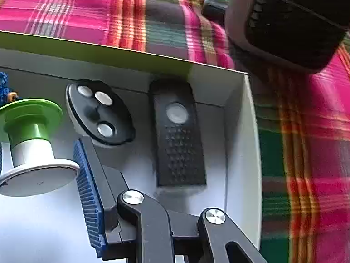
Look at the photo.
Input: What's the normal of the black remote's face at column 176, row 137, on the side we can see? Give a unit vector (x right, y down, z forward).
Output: (0.23, -0.47, -0.85)
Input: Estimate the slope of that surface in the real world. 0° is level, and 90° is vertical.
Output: 4 degrees.
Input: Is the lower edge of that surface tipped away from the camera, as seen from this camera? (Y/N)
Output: N
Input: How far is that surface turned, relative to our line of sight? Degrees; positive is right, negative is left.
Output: 16
